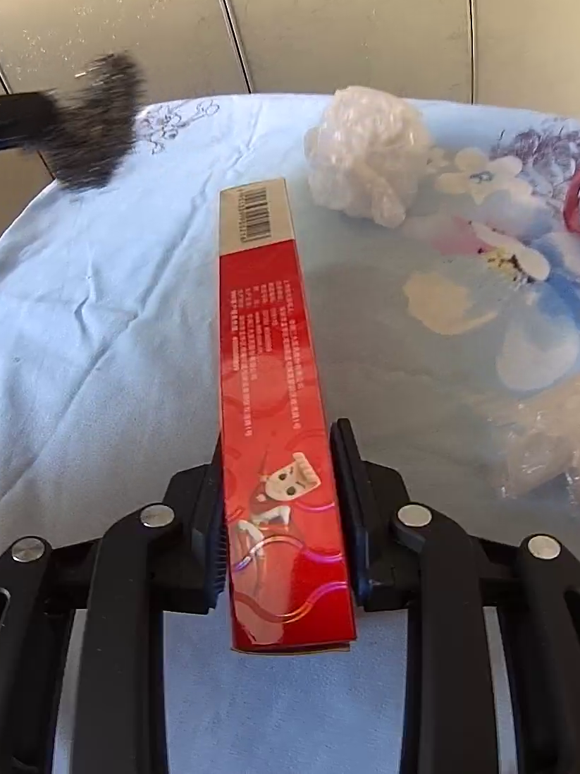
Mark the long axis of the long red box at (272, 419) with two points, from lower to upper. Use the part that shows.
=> (296, 654) and (253, 181)
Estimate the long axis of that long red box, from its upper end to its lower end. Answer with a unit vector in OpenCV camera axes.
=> x=0.10, y=0.88, z=-0.46
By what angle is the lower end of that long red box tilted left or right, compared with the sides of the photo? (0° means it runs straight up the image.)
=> right by 5°
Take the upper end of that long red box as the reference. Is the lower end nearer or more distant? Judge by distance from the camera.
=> nearer
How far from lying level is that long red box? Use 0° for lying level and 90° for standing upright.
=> 3°
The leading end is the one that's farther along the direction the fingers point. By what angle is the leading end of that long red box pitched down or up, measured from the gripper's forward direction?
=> up by 39°
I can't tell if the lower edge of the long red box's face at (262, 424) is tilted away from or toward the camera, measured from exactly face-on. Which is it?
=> toward
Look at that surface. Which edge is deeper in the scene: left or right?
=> left
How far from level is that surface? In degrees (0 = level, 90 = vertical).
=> 3°
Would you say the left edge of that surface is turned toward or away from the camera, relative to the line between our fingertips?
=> away
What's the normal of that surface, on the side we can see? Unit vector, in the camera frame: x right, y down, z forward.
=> x=-0.17, y=-0.45, z=-0.88
